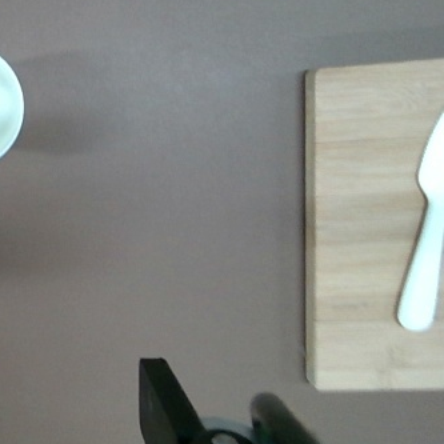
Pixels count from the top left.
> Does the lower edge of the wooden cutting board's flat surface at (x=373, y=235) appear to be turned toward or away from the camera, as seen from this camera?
Away.
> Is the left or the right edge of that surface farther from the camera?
Right.
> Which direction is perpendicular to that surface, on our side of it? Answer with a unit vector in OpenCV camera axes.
(0.26, 0.21, -0.94)
